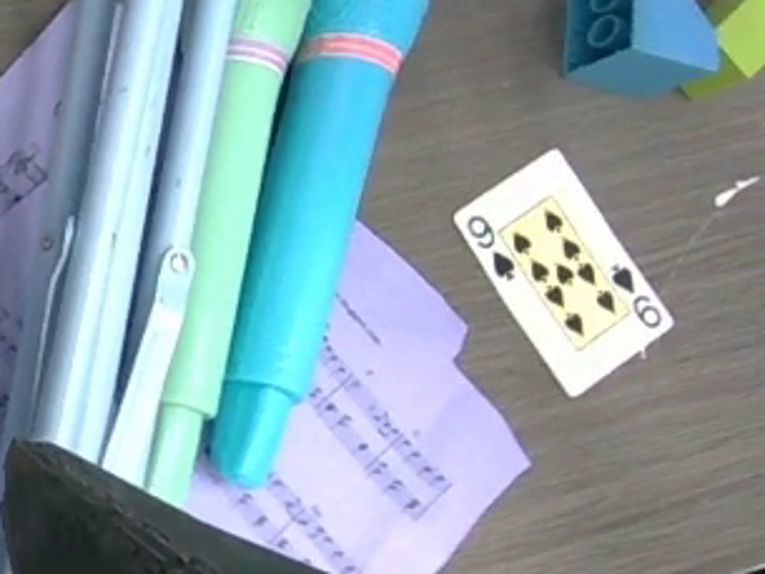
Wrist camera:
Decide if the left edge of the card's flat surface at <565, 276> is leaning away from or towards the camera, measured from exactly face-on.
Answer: towards
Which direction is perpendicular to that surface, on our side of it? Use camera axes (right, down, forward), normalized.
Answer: x=0.63, y=-0.18, z=-0.75
